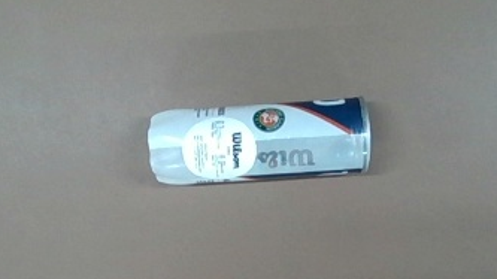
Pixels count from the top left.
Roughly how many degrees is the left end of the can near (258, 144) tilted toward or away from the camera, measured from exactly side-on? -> away by 1 degree
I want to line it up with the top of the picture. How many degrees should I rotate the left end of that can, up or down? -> turn it up by 4 degrees
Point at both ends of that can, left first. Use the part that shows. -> (148, 152) and (369, 136)
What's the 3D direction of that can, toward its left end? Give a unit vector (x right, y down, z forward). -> [-1.00, 0.07, 0.03]
